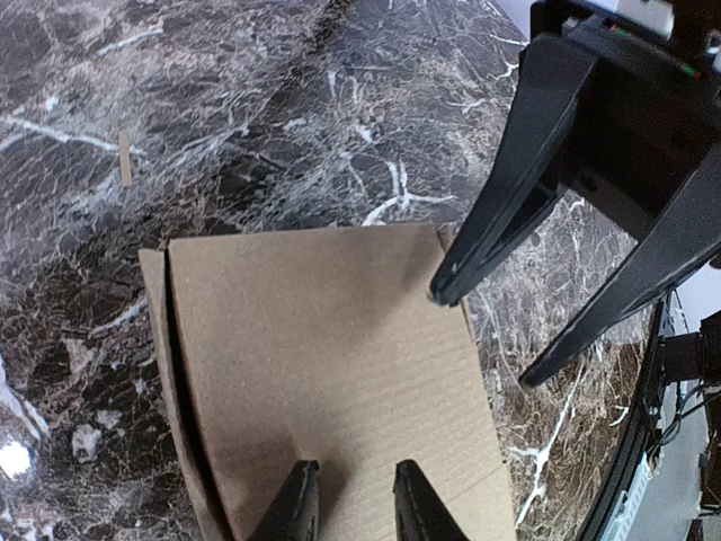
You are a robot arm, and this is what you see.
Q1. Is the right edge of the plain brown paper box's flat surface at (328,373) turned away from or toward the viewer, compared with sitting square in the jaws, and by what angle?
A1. Away by 28 degrees.

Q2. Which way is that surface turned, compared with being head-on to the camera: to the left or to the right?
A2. Right.

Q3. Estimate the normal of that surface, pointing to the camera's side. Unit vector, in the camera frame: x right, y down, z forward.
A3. (0.47, -0.32, -0.83)

